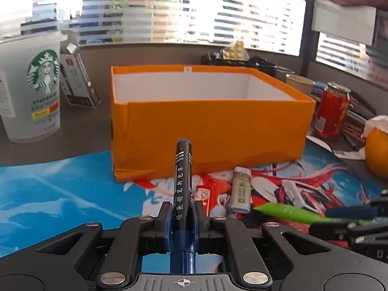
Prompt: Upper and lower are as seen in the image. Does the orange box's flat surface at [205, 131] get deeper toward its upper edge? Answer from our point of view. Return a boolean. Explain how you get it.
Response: Normal (right, down, forward): x=0.31, y=0.49, z=-0.82
Result: False

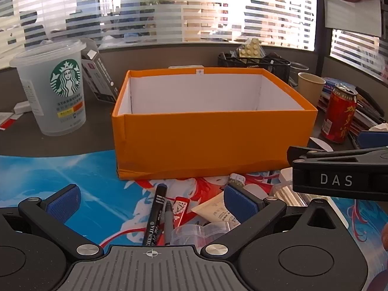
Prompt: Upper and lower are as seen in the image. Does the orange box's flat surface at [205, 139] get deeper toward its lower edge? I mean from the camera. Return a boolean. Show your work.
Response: Normal (right, down, forward): x=0.15, y=0.56, z=-0.82
Result: True

